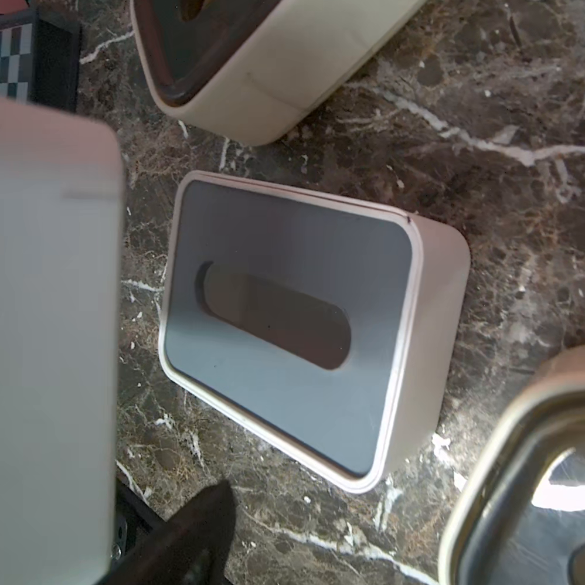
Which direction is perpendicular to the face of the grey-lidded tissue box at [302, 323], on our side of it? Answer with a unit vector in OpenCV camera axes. x=-0.72, y=0.04, z=-0.69
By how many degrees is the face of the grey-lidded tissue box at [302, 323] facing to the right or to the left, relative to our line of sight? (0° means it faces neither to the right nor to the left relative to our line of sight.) 45° left.
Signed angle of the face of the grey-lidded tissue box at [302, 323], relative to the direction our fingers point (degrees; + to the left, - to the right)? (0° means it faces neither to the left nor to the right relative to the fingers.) 32
